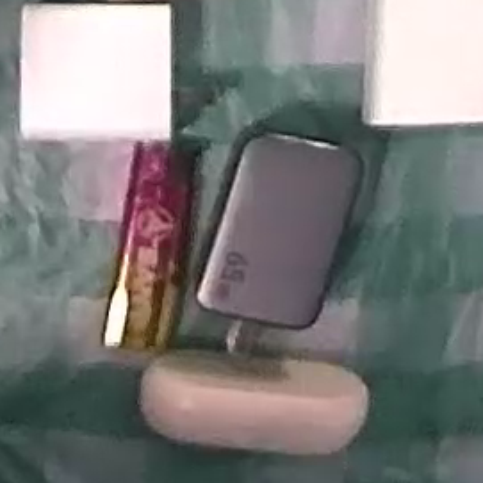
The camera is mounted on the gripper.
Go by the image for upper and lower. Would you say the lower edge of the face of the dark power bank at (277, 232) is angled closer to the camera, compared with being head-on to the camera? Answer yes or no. no
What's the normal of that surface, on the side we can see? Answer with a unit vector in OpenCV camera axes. [0.04, 0.19, -0.98]
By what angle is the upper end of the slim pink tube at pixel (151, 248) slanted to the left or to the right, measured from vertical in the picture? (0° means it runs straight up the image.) right by 7°
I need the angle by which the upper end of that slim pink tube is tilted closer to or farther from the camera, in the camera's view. closer by 10°
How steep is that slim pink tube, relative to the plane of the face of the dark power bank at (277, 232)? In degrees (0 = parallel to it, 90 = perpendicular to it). 1°
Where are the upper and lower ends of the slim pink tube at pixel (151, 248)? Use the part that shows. (164, 143) and (137, 353)
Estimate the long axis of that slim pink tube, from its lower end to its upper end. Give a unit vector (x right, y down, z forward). [0.10, -0.98, -0.16]
